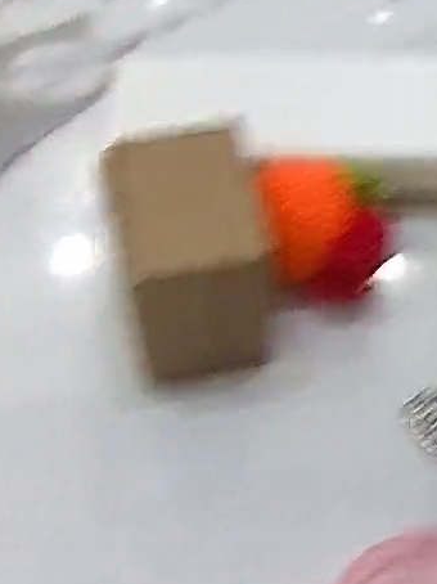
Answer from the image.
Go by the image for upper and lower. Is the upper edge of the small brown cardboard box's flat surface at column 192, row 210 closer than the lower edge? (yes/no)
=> No
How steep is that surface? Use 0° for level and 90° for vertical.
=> 1 degree
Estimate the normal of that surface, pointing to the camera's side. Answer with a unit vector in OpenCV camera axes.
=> x=-0.02, y=-0.59, z=-0.81
